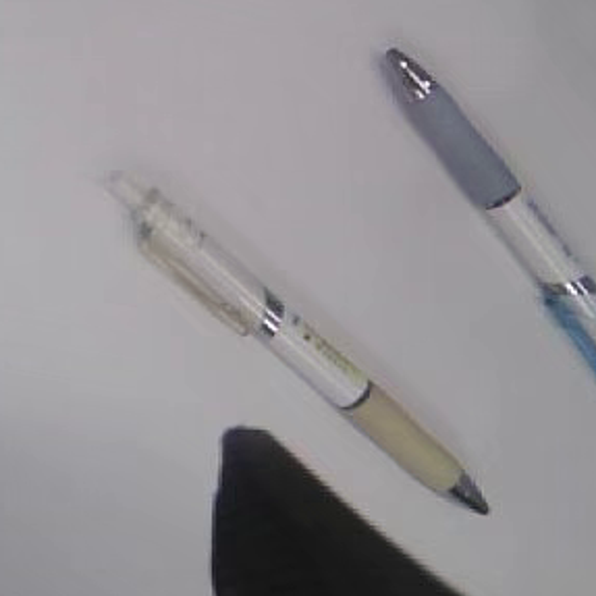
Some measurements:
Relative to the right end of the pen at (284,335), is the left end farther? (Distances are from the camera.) No.
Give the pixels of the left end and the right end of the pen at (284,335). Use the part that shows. (106,182) and (488,510)
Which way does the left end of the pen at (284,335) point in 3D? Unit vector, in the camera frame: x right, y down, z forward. (-0.69, -0.62, -0.37)
